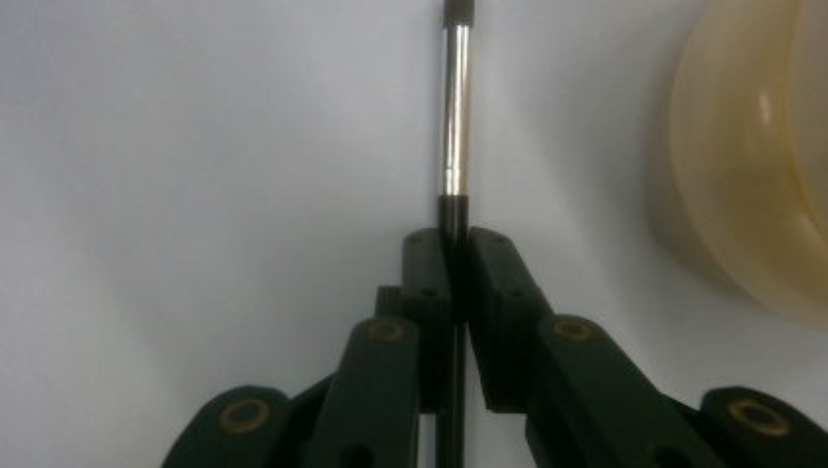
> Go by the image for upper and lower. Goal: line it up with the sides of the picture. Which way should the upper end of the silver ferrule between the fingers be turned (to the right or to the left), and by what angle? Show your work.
Ends: upper x=457, y=26; lower x=454, y=194
Result: Turn it 1° to the left.
